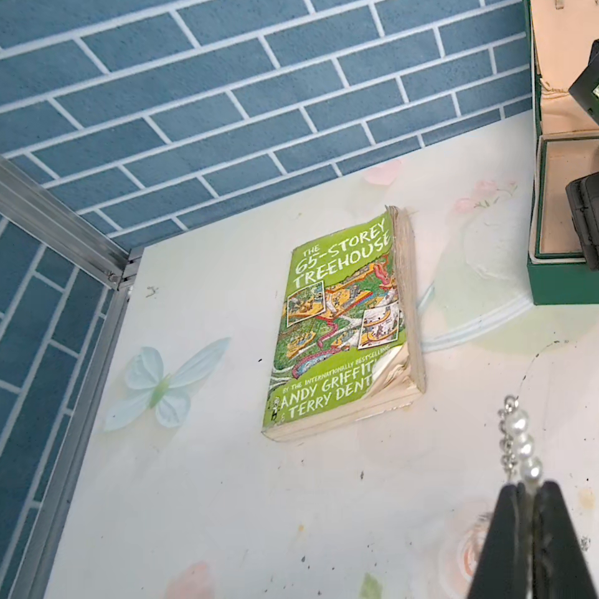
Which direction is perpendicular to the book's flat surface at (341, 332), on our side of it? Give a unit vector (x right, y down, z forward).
[-0.57, -0.54, -0.62]
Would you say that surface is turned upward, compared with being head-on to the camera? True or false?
True
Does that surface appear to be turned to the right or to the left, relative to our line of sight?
Left
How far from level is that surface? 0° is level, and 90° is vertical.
5 degrees
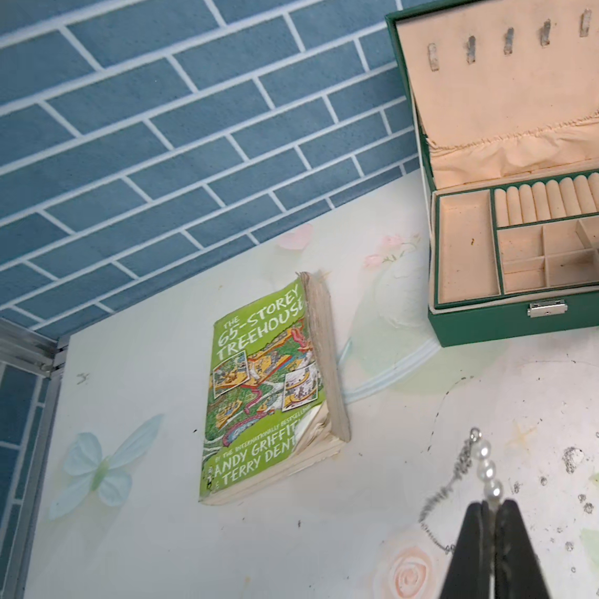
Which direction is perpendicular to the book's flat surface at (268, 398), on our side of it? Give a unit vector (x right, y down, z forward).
[-0.58, -0.53, -0.62]
